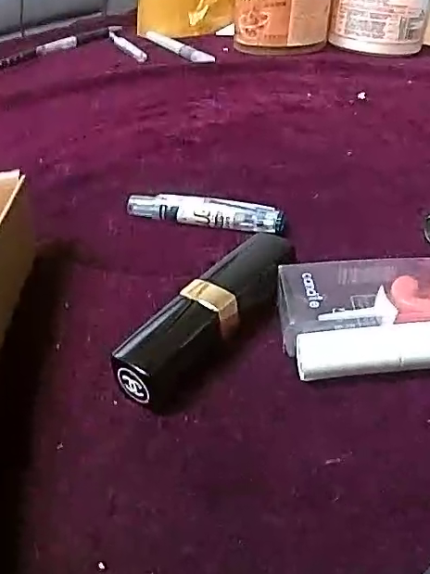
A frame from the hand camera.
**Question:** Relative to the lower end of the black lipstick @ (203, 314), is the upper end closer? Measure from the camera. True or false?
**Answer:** False.

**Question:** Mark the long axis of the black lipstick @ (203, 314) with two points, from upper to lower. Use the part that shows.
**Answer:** (285, 237) and (126, 396)

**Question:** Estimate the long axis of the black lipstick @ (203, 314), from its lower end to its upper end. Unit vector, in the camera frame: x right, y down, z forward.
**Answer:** [0.59, -0.56, 0.58]

